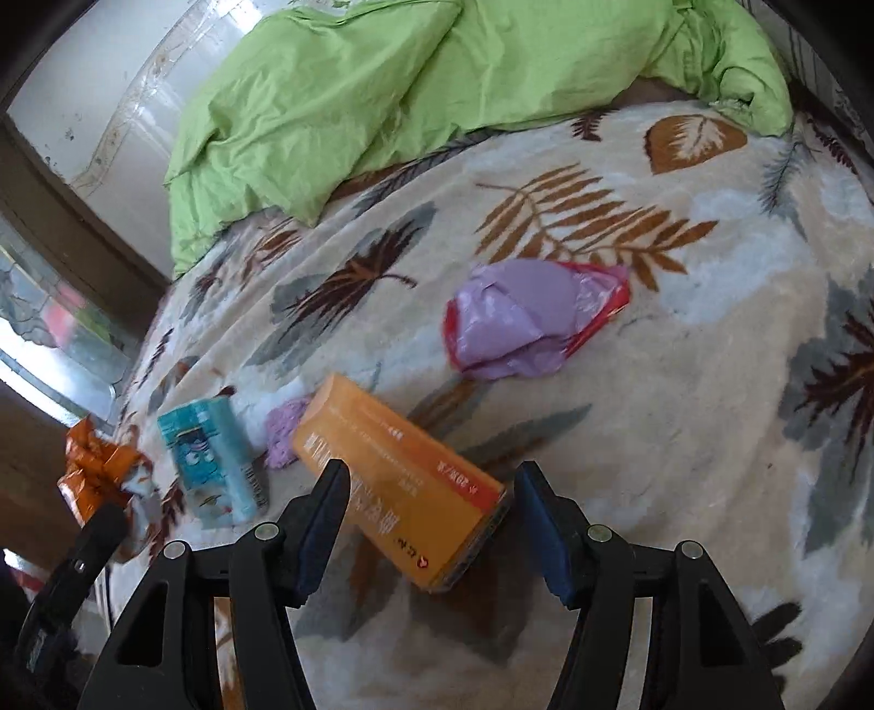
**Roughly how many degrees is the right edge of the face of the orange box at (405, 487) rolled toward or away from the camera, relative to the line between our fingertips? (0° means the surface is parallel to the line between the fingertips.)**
toward by 24 degrees

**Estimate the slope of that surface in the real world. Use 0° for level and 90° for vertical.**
0 degrees

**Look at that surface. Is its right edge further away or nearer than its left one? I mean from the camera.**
nearer

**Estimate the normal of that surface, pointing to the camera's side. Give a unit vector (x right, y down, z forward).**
[-0.39, -0.51, -0.76]

